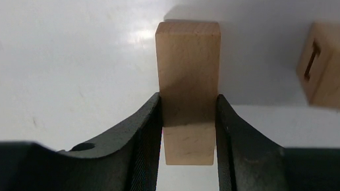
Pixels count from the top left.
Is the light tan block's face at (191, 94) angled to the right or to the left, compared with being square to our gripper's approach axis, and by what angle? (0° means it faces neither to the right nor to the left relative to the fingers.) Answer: 2° to the right
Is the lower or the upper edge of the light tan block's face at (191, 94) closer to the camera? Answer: The upper edge
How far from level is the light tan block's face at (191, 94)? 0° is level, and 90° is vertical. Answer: 9°
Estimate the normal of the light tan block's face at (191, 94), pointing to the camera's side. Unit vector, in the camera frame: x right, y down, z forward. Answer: (-0.07, 0.54, -0.84)
